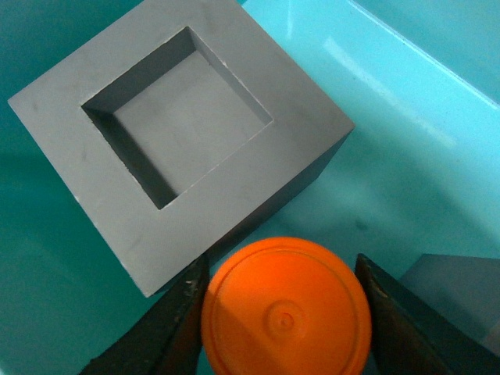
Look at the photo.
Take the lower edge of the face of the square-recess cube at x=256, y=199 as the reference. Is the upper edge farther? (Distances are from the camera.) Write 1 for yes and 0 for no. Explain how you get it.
Normal (right, down, forward): [-0.03, -0.22, -0.98]
Result: 1
